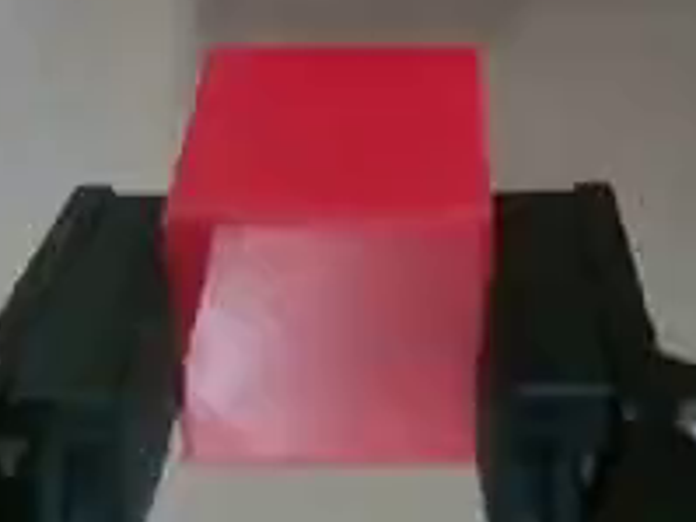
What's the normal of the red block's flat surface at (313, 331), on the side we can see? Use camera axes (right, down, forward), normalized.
x=-0.07, y=0.53, z=-0.84
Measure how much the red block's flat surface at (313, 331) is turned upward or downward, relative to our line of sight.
downward by 35°
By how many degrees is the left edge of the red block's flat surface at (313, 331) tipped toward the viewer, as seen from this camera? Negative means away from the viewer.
-6
